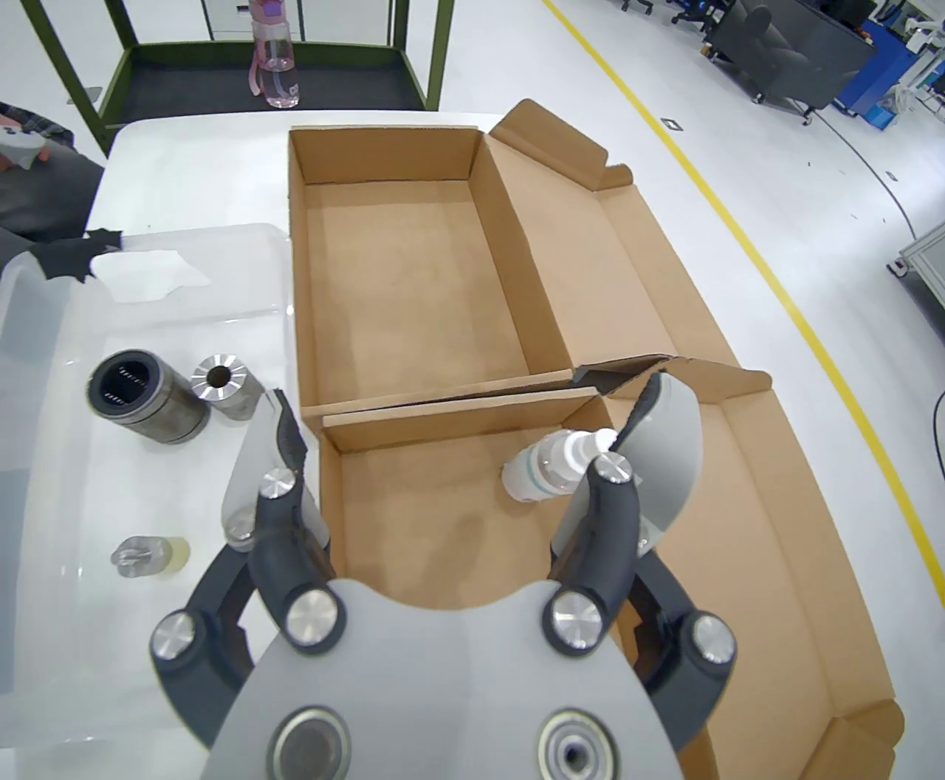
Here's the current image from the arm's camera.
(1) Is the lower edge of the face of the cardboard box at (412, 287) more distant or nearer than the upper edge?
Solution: Nearer.
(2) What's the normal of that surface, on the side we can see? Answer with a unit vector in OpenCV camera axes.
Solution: [0.18, -0.36, -0.91]
